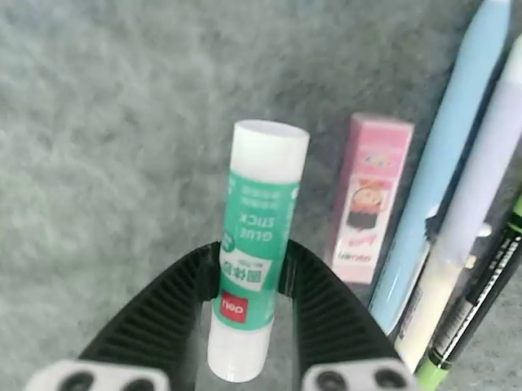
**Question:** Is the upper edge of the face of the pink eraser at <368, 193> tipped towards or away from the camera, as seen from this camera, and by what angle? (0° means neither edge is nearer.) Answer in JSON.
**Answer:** {"direction": "towards", "degrees": 22}

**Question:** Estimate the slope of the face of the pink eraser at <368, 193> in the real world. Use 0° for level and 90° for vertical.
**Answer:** 0 deg.

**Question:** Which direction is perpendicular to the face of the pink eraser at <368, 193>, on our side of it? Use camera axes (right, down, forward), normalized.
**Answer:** [-0.06, 0.38, -0.92]

